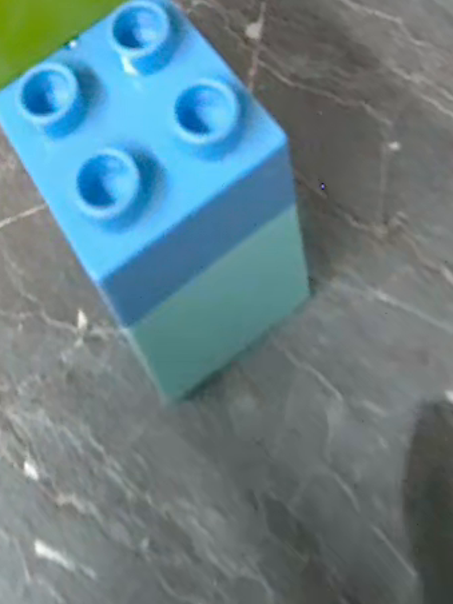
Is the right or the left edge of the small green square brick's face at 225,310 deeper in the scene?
Right.
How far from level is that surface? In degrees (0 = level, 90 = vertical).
89°.
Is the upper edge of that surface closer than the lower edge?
Yes.
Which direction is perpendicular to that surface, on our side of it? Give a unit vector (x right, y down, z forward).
[0.58, 0.75, -0.31]
